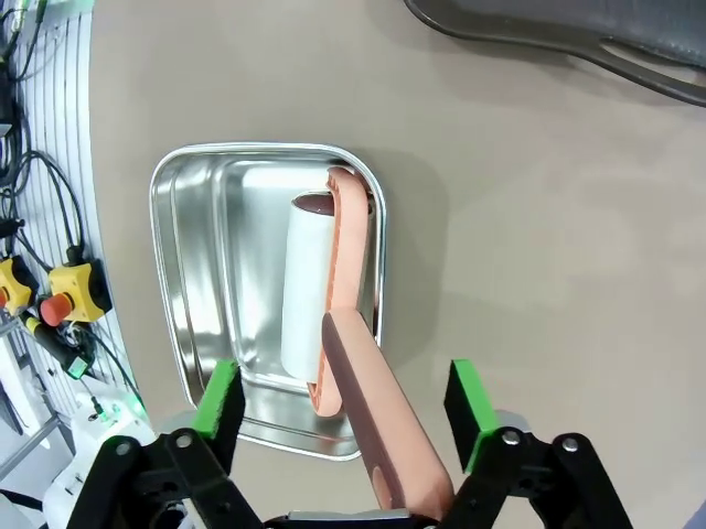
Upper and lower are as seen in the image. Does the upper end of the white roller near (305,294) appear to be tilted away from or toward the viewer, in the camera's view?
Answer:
Toward the viewer
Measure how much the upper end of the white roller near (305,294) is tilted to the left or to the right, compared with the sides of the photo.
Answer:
4 deg to the right
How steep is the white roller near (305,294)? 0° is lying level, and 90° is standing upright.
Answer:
0 deg
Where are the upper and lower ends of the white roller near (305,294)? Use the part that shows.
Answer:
(312,207) and (299,382)
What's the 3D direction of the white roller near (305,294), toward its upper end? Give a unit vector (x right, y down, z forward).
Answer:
[0.12, -0.92, -0.37]
